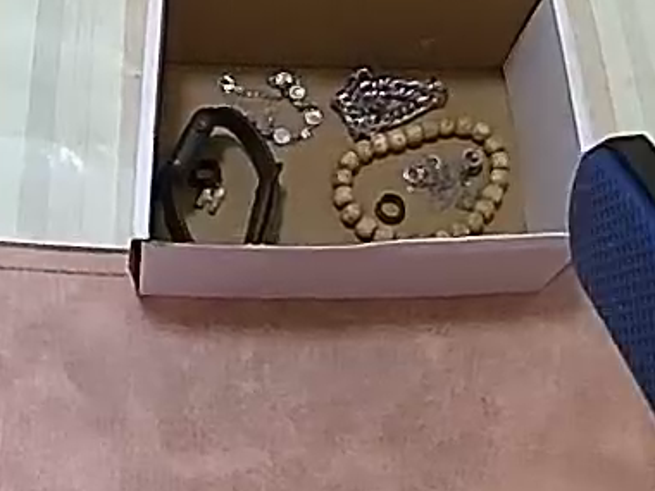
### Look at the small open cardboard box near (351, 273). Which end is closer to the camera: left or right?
Left.

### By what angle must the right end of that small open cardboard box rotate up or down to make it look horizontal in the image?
Turn it down by 2°.

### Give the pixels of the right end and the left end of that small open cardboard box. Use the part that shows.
(568, 261) and (133, 273)

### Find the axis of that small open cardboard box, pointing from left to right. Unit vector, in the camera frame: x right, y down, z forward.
x=0.99, y=-0.01, z=0.12

